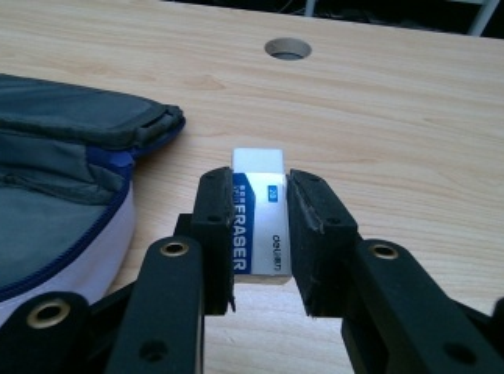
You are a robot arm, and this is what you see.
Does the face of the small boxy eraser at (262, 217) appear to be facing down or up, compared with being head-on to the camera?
up
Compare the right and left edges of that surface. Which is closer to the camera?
left
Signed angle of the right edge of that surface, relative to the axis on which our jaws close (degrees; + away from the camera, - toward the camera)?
3
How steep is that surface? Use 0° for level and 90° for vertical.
11 degrees
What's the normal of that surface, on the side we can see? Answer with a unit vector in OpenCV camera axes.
x=0.11, y=-0.51, z=-0.85
